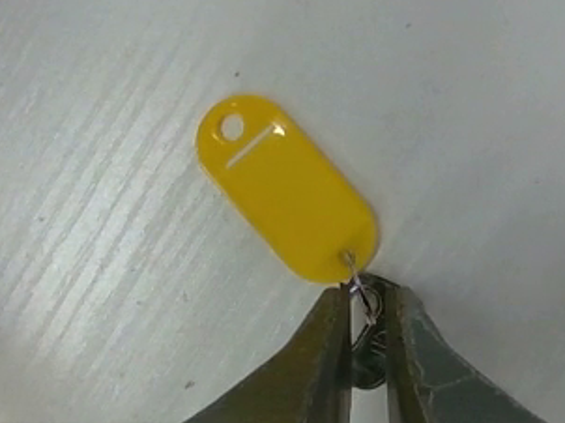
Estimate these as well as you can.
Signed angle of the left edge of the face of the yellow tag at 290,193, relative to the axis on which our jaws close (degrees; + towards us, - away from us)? -1
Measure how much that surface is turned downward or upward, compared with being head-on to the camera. Upward by 2 deg.
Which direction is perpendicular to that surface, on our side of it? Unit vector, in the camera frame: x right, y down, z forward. (-0.13, -0.02, -0.99)
